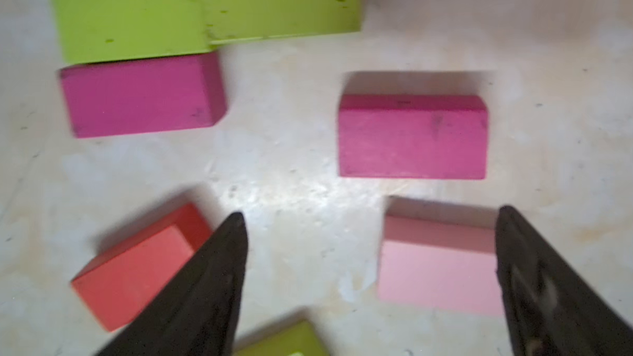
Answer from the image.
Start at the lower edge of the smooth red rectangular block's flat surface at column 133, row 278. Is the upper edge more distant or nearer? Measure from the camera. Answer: Nearer.
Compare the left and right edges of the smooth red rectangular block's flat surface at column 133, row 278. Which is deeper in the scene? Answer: Left.
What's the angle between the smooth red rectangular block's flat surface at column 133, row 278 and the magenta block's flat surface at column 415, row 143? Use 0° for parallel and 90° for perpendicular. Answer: 1 degree.
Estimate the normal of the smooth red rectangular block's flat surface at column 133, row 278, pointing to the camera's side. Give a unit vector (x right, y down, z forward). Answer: x=-0.15, y=0.53, z=-0.83
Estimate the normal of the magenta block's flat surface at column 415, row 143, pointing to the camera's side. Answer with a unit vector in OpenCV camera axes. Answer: x=-0.16, y=0.52, z=-0.84
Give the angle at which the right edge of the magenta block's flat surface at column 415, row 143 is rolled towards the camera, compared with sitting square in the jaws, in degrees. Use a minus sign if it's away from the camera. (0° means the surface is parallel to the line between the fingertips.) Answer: 2
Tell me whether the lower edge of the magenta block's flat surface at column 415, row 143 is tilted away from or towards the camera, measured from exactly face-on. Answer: Away.
